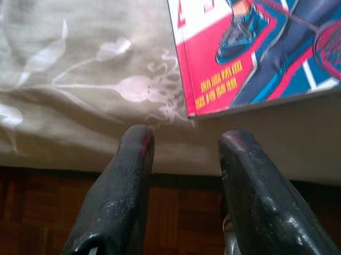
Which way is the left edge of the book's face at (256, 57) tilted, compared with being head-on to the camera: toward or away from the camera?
away
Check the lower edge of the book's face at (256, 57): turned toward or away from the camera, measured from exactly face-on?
toward
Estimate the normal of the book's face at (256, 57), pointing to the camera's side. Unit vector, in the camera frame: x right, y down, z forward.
(-0.50, -0.14, -0.86)
